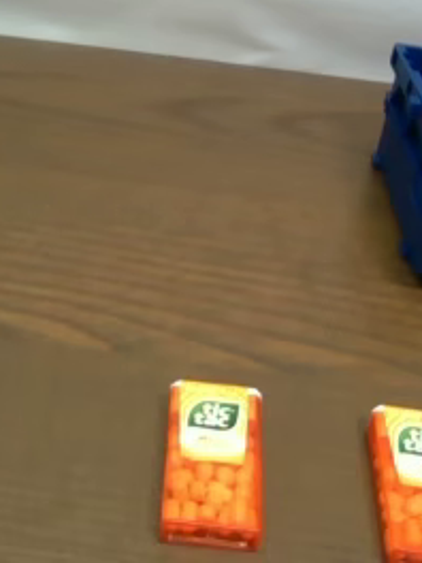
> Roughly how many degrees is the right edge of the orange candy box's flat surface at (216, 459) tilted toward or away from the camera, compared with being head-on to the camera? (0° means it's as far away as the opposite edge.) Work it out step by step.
Normal (right, down, forward): [0.11, -0.70, -0.71]
Result: 8 degrees away
